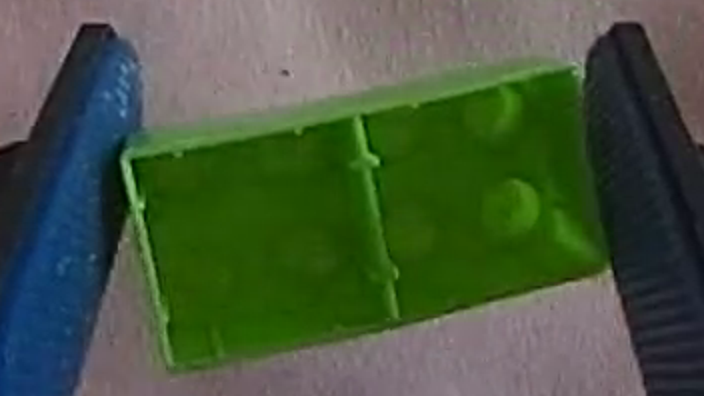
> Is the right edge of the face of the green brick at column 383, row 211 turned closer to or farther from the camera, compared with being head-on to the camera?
farther
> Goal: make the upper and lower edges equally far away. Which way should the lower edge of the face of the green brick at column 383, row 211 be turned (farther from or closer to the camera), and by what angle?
turn it closer to the camera by 8 degrees
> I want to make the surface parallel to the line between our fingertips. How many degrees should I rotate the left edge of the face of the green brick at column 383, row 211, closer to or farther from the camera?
turn it farther from the camera by 9 degrees
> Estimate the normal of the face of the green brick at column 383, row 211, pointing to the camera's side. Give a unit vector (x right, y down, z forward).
(0.16, 0.12, -0.98)
